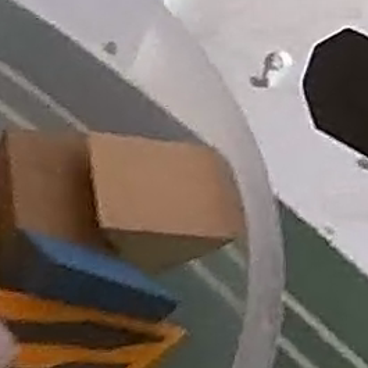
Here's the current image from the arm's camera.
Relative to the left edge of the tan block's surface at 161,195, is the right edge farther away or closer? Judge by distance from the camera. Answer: farther away
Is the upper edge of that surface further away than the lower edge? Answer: yes
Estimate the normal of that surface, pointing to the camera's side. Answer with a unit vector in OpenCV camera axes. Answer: x=0.37, y=-0.61, z=-0.70
